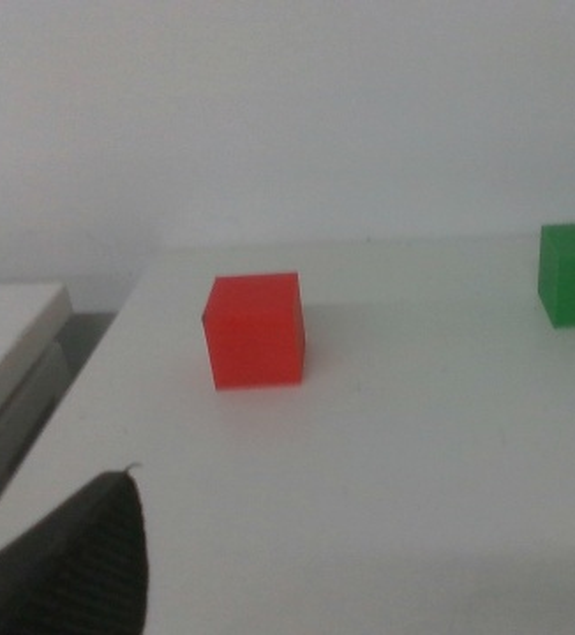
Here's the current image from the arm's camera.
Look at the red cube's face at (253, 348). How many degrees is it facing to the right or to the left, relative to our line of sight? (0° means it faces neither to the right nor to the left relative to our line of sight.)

5° to the left

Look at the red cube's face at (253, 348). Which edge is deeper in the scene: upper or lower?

The lower edge

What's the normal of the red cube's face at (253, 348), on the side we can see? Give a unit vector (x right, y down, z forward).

x=-0.04, y=0.52, z=-0.85

